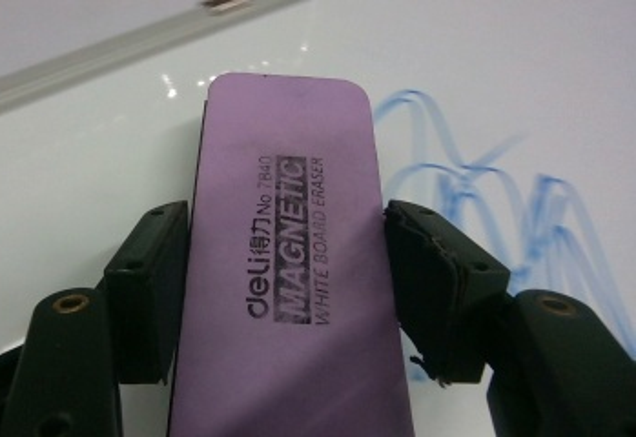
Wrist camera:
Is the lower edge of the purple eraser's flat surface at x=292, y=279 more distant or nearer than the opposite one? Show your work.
Normal (right, down, forward): x=0.22, y=-0.42, z=-0.88
Result: Nearer

